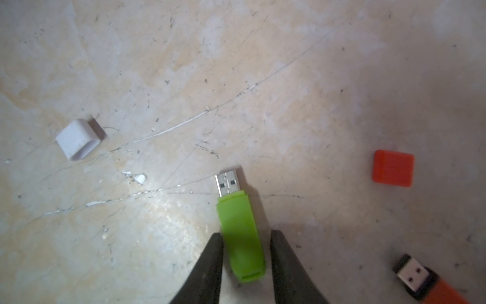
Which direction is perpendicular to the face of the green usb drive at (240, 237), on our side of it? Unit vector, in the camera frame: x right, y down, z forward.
(-0.02, -0.04, -1.00)
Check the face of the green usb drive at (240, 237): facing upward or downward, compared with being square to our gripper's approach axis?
Upward
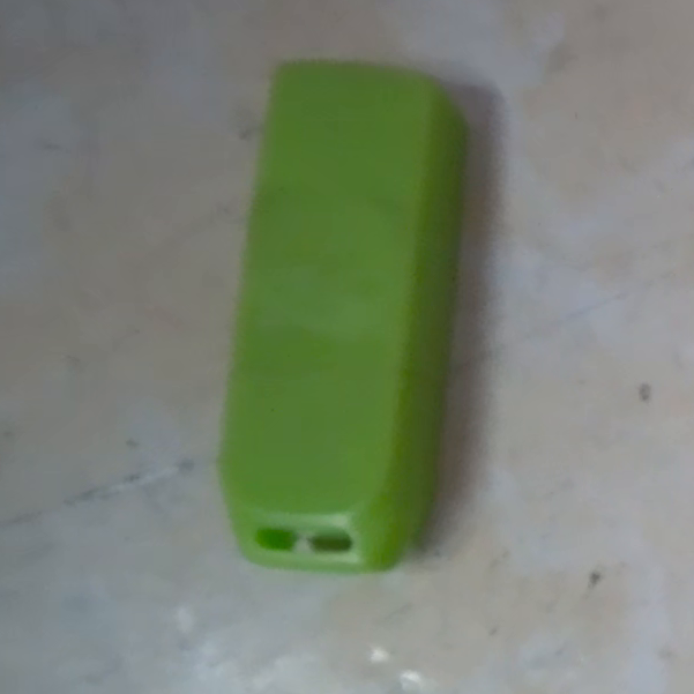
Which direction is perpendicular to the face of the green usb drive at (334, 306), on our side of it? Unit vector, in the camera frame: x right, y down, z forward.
(-0.52, -0.34, -0.79)
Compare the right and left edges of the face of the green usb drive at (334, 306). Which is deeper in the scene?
The left edge
